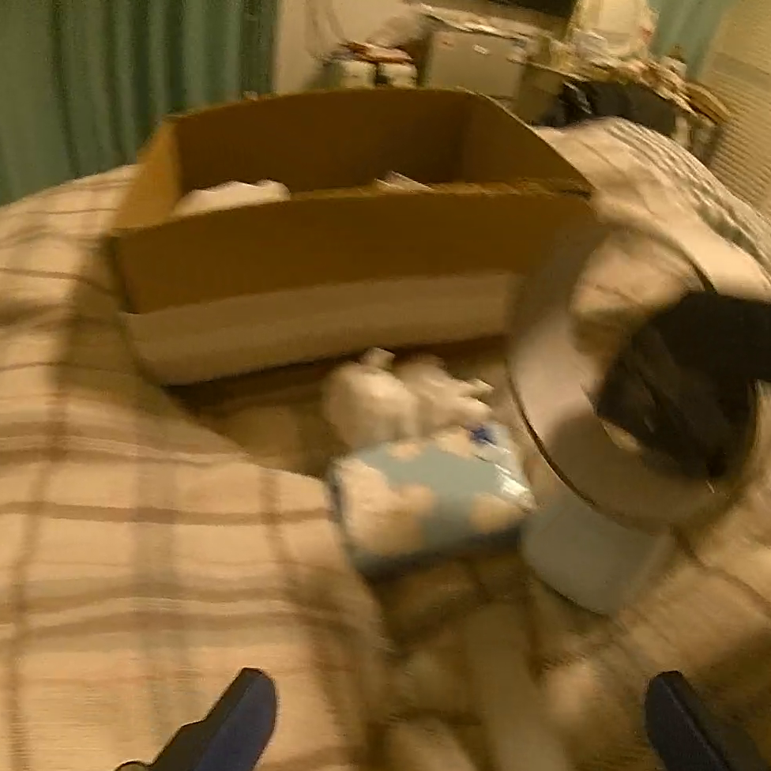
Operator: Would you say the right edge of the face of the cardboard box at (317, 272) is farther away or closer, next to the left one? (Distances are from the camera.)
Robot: farther away
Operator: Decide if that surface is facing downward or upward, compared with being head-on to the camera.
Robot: down
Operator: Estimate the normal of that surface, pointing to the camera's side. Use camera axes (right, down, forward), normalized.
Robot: (0.24, 0.69, -0.68)
